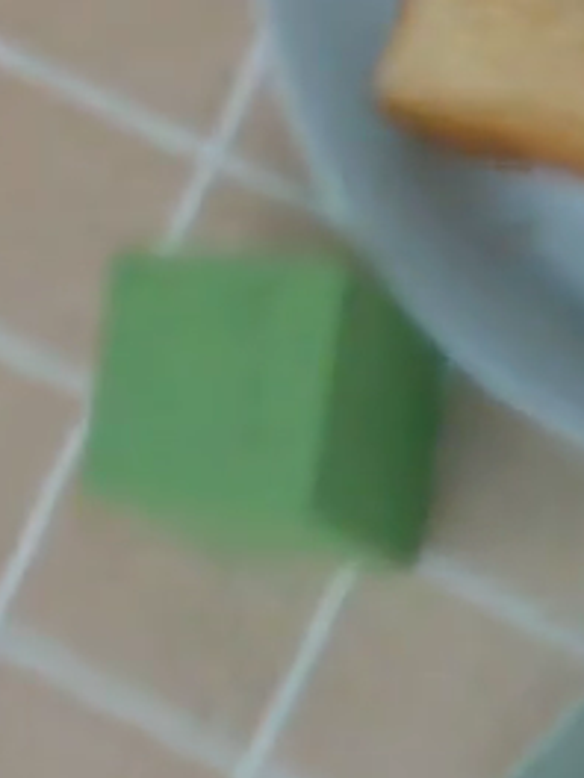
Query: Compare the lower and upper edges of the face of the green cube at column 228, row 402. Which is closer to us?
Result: Lower.
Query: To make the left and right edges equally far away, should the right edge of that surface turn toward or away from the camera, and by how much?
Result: Turn it away from the camera by 28°.
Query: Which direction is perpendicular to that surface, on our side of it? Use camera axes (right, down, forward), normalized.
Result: (-0.43, -0.25, -0.87)
